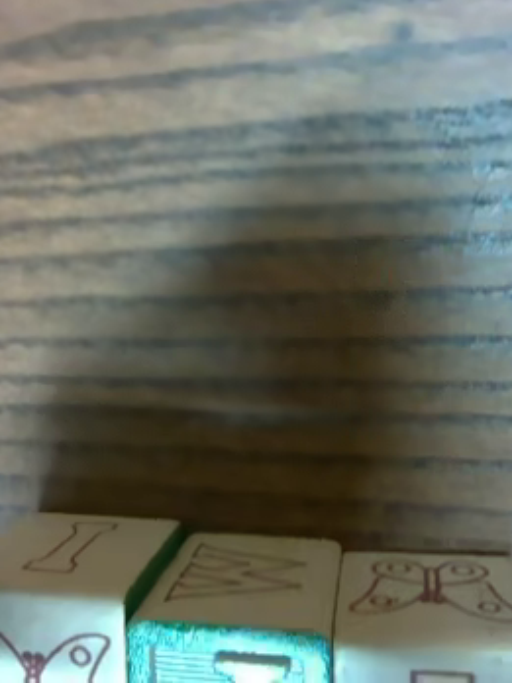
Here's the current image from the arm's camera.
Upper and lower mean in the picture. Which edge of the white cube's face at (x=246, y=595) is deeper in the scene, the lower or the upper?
The upper edge.
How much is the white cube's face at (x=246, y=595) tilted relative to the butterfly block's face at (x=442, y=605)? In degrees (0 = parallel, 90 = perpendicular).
1 degree.
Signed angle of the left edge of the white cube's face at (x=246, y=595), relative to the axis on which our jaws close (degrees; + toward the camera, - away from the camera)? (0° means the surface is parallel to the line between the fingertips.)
-1
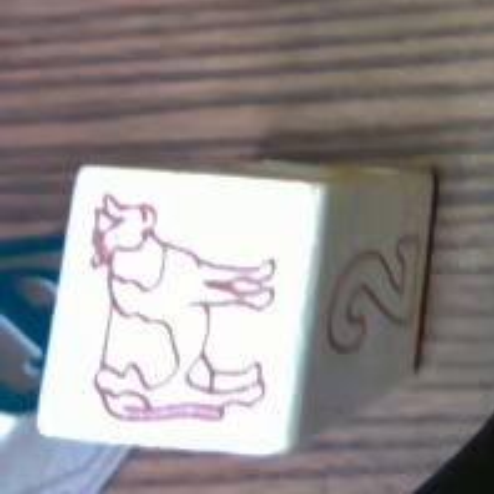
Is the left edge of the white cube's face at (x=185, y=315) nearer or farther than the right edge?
Farther.
